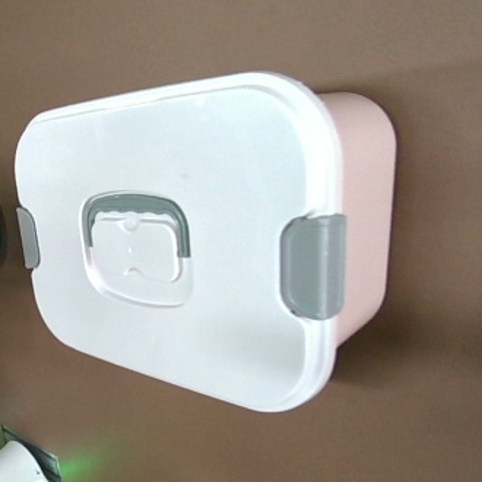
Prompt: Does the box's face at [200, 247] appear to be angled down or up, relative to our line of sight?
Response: Down.

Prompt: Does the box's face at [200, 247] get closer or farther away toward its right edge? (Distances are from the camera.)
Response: Closer.

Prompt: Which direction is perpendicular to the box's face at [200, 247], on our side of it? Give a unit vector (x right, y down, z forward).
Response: x=-0.58, y=0.21, z=-0.79

